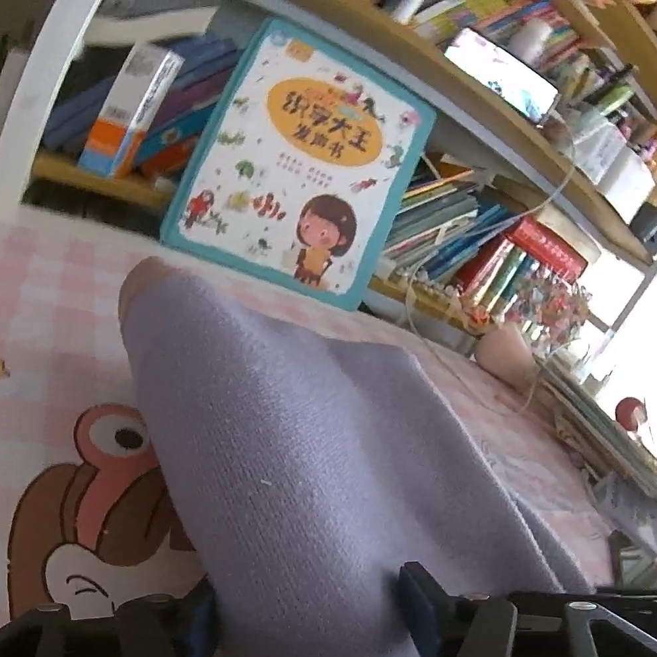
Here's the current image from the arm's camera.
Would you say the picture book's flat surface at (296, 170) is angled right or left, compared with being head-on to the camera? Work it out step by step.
Normal (right, down, forward): (0.44, 0.20, -0.87)
Result: right

